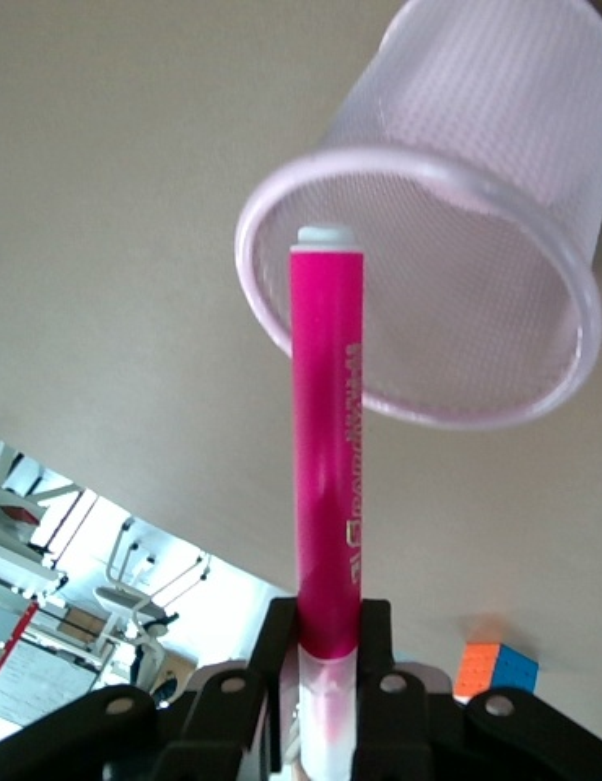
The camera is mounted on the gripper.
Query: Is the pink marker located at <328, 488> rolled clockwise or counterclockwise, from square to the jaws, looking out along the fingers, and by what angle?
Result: 2 deg clockwise
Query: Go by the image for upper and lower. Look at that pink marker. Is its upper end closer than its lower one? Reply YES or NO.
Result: YES
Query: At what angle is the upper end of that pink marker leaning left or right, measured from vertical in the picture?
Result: 0 deg
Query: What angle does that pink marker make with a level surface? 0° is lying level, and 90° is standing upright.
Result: 37 deg
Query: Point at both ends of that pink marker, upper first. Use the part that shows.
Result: <328, 226> and <328, 780>
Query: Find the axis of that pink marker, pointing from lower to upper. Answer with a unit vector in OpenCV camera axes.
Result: x=-0.01, y=-0.95, z=-0.30
